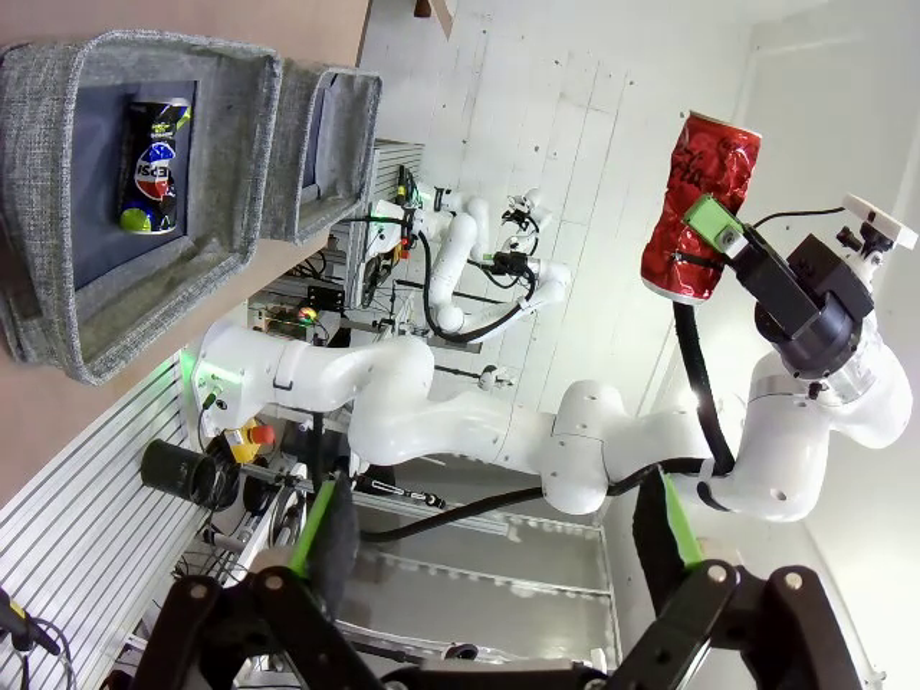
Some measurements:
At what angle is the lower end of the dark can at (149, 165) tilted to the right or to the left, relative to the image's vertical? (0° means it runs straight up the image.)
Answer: 3 degrees left
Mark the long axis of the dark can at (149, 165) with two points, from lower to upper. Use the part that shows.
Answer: (146, 234) and (154, 97)
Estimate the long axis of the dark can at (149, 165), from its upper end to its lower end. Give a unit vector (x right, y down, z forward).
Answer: [-0.12, 0.94, 0.32]
